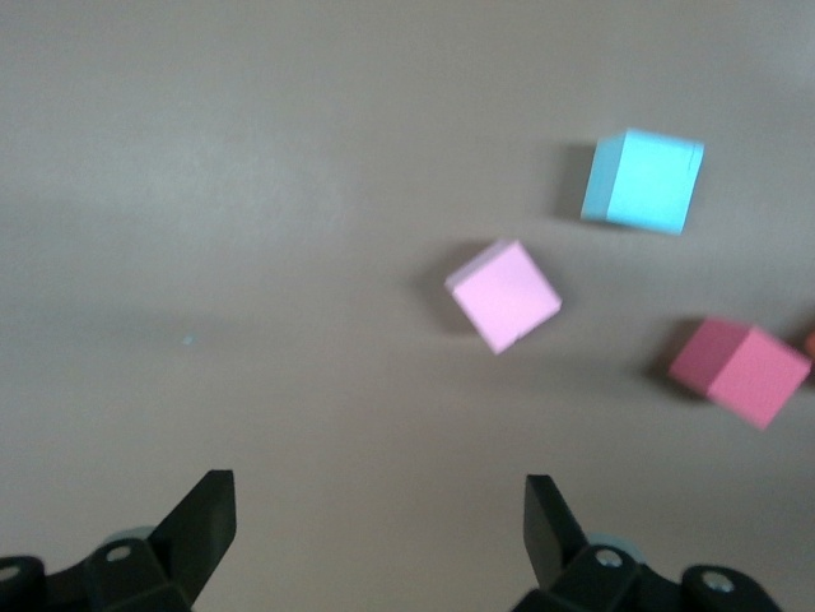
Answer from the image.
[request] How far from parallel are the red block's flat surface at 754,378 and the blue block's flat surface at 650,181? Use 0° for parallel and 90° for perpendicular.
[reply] 2°
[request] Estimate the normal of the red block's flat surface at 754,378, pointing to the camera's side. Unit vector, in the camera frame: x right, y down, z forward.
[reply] (0.03, 0.16, -0.99)
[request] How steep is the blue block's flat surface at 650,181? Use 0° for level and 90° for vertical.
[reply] 1°
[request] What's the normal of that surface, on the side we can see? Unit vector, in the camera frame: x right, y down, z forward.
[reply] (0.00, 0.18, -0.98)
